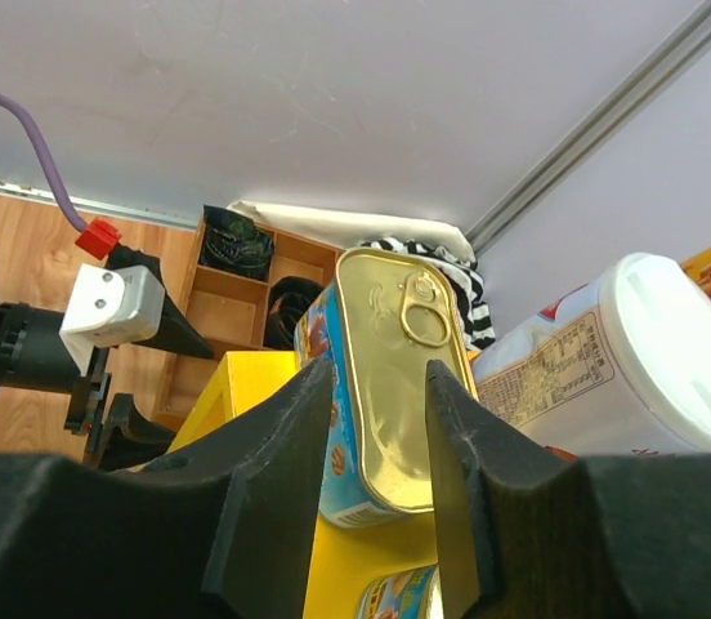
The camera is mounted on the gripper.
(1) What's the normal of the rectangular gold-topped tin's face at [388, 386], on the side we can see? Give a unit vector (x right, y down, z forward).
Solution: (0.42, -0.45, -0.78)
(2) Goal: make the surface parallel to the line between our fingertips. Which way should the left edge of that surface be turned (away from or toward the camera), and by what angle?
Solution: turn it away from the camera by 29°
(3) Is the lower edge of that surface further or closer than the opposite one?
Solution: closer
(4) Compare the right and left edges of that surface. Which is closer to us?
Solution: left
